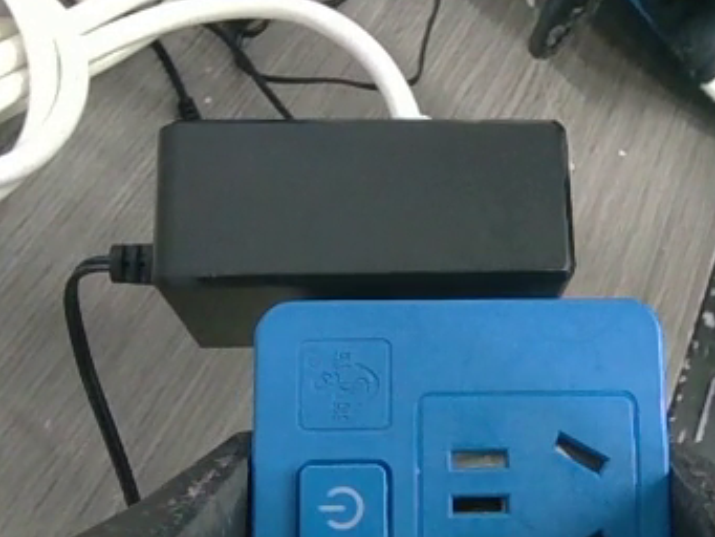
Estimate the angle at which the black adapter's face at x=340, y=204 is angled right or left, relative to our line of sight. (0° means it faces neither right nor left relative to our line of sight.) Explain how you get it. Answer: Normal (right, down, forward): (-0.02, -0.31, -0.95)
Result: 2 degrees left
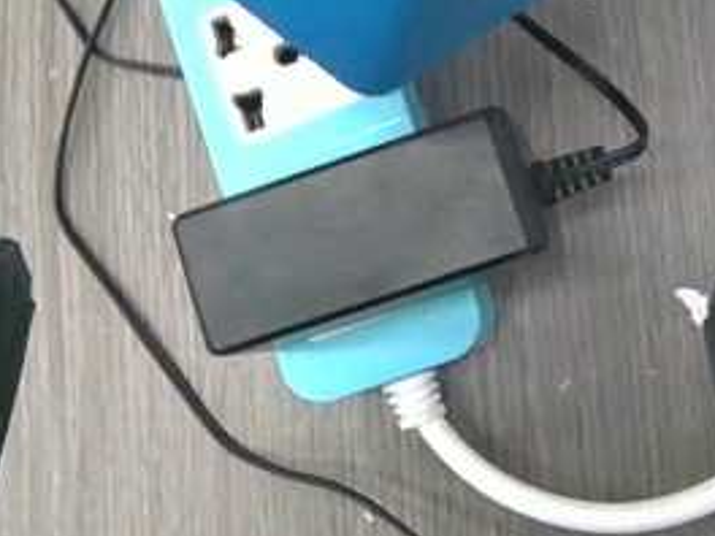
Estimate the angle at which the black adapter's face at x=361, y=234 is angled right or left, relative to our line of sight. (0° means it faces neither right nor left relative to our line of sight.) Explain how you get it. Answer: Normal (right, down, forward): (-0.20, 0.00, -0.98)
Result: 11 degrees left
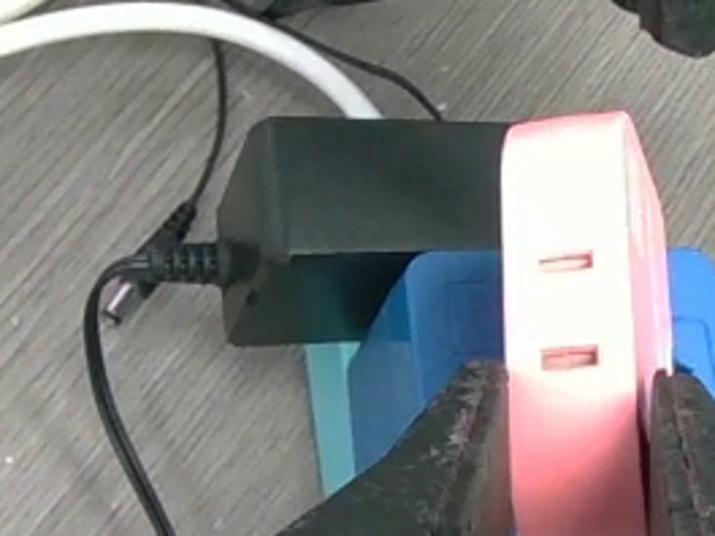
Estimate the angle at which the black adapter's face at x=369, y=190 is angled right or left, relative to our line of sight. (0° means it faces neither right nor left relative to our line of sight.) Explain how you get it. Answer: Normal (right, down, forward): (0.11, -0.37, -0.92)
Result: 8 degrees right
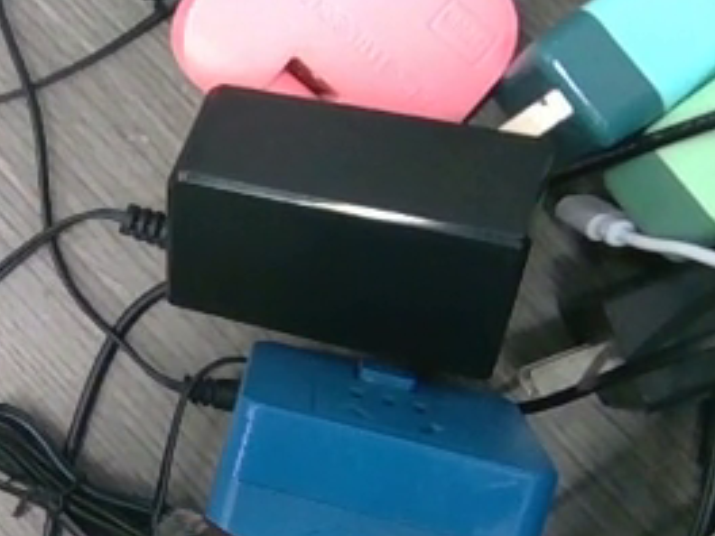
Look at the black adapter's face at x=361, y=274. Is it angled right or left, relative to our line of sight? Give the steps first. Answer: Normal (right, down, forward): (-0.21, 0.68, -0.71)
Result: Left
